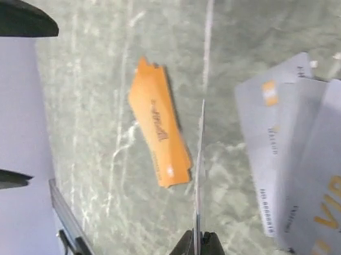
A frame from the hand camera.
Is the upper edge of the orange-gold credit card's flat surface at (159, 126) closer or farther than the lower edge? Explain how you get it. Normal (right, down, forward): x=-0.88, y=0.14, z=-0.45
Result: Closer.
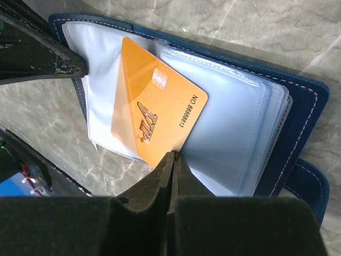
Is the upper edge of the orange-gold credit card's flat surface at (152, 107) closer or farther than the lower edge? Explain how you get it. Normal (right, down, forward): x=-0.58, y=0.46, z=-0.68
Result: Closer.
